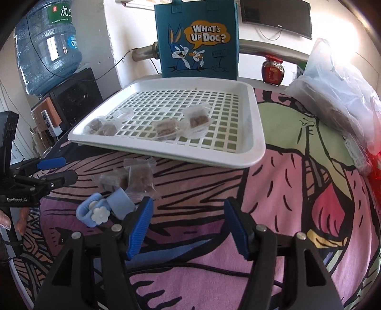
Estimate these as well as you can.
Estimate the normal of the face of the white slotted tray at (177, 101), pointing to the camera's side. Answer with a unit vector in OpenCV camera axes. [-0.07, -0.71, -0.71]
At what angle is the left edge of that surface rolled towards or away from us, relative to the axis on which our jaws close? 5° away
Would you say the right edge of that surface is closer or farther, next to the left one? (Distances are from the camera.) closer
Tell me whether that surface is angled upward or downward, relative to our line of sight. up
